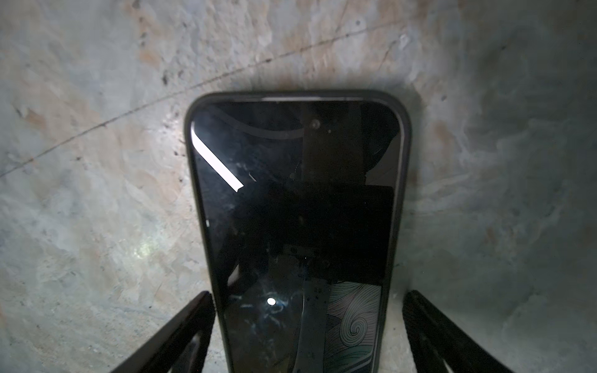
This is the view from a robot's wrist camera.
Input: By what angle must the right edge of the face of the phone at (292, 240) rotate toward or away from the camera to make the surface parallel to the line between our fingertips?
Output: Turn it 7 degrees away from the camera
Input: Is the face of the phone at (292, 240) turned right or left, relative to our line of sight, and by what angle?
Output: 12 degrees left
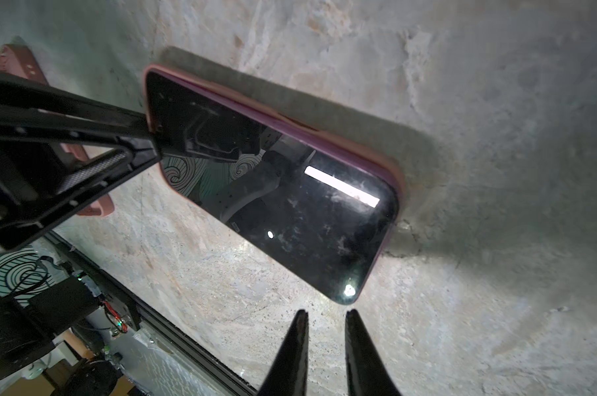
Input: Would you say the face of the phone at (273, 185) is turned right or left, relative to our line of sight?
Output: Left
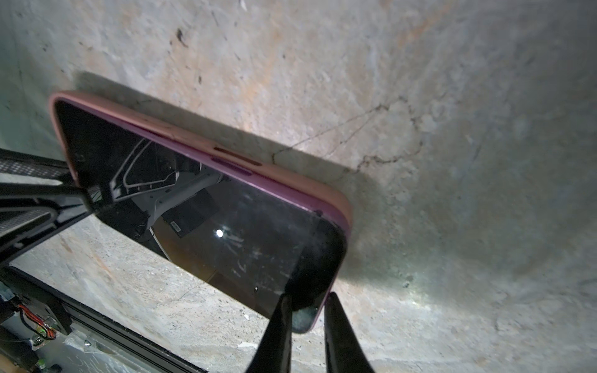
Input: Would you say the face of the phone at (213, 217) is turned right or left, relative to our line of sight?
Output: Left
